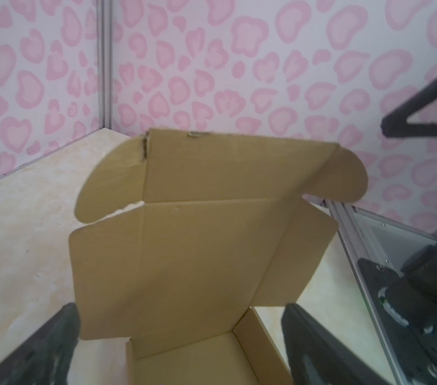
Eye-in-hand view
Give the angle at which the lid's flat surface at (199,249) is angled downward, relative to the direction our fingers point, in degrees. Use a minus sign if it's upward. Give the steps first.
Normal (right, down, forward): [0.43, 0.54, -0.72]
Fingers: [-0.17, -0.45, 0.88]
Result: 8
